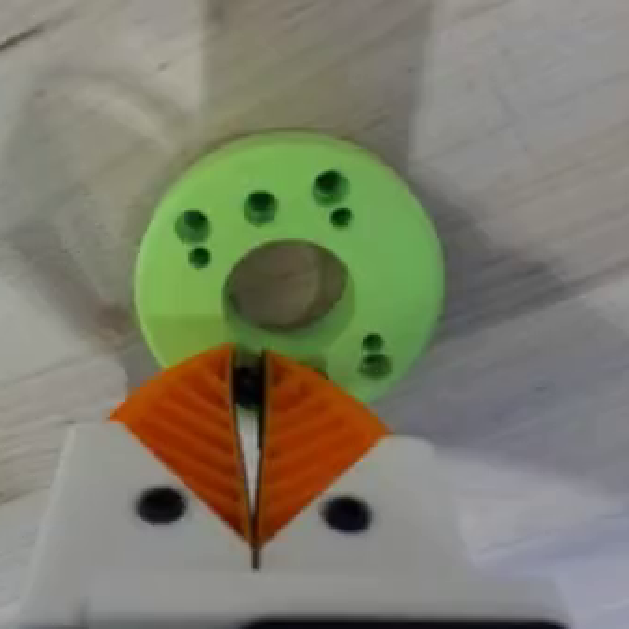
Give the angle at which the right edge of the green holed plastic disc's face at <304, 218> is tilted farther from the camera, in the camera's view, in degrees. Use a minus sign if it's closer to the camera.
4
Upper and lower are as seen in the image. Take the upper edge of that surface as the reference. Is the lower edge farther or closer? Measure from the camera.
farther
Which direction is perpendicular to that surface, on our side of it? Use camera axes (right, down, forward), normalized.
[0.08, 0.45, -0.89]
